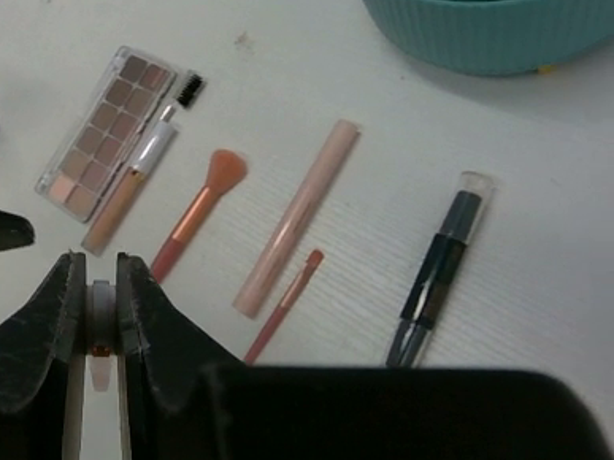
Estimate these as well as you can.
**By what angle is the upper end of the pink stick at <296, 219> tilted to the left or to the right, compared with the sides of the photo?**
Right by 30°.

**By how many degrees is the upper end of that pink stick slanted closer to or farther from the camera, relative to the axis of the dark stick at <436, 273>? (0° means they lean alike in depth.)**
Closer by 2°.

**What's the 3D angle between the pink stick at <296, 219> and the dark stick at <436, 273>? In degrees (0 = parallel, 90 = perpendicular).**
6°.

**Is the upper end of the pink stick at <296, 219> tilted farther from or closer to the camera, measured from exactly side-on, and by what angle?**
Farther by 6°.

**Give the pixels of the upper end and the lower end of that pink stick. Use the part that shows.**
<352, 123> and <241, 313>

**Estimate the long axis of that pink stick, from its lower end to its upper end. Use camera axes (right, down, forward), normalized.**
x=0.49, y=-0.87, z=0.10

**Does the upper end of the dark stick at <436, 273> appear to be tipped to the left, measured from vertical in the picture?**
No.

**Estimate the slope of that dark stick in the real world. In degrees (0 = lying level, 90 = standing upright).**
0°.

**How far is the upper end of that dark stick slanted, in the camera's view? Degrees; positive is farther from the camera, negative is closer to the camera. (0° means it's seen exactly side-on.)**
8

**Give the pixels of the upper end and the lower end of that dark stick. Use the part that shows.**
<479, 175> and <394, 369>

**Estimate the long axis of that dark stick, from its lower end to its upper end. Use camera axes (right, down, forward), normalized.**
x=0.40, y=-0.91, z=0.13

